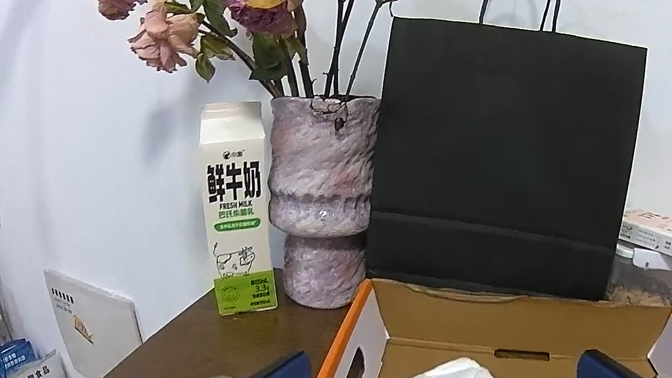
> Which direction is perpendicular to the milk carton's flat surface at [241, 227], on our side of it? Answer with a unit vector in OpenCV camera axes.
[0.26, 0.21, -0.94]
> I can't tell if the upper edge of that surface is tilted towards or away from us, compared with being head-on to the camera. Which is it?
Towards.
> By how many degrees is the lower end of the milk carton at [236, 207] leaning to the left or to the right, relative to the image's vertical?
4 degrees right.
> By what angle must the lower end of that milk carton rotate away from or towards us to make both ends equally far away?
Turn it 14 degrees towards us.
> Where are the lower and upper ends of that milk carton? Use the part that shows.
[248, 311] and [233, 102]
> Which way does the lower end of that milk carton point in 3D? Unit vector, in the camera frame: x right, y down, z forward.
[0.01, 0.98, 0.19]
